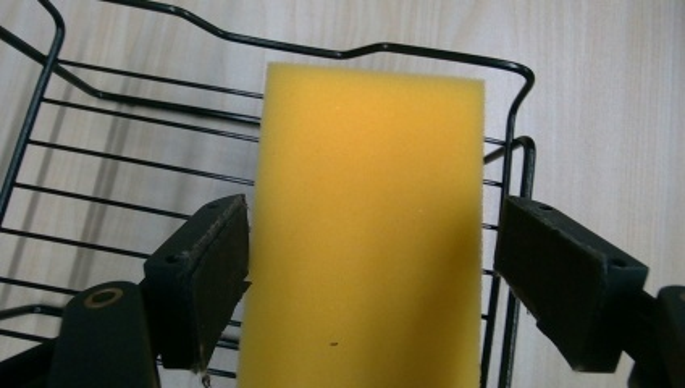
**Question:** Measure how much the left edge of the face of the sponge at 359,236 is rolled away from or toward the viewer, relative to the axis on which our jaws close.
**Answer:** Toward the viewer by 1°

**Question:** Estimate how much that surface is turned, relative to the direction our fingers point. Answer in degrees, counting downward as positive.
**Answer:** -24

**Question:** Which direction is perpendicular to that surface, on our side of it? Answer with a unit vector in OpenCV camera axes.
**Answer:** [0.01, -0.11, -0.99]

